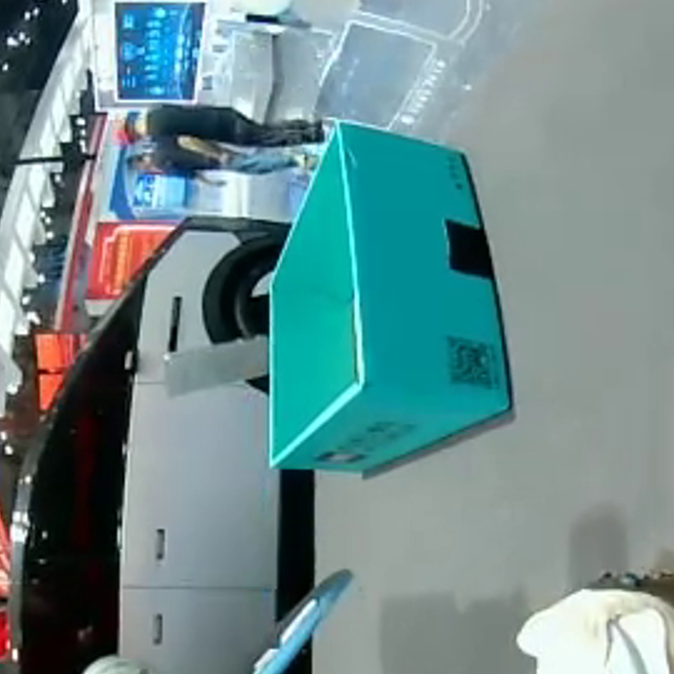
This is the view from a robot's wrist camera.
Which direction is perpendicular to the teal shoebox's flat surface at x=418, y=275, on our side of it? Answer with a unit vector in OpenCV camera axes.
[0.32, -0.40, -0.86]
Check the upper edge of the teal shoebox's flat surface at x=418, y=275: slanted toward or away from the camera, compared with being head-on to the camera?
Away.
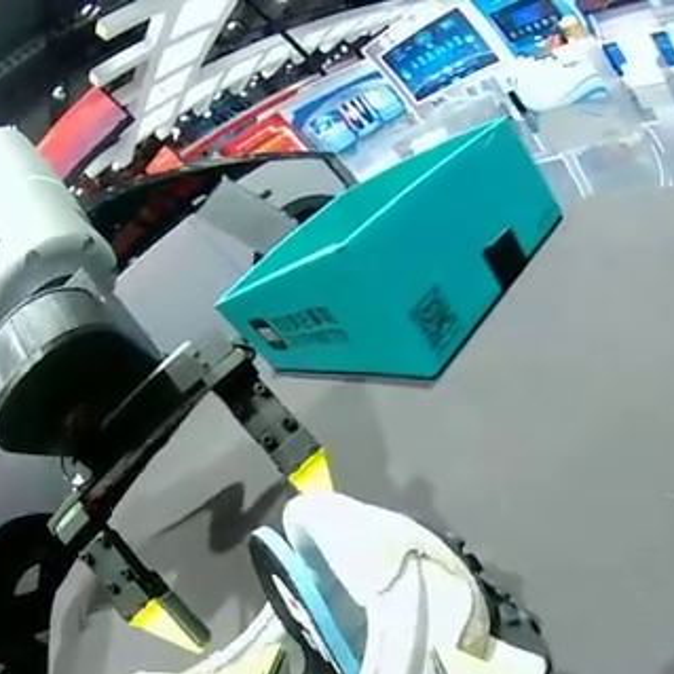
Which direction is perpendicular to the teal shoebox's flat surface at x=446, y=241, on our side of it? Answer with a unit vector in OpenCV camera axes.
[0.50, -0.03, -0.86]
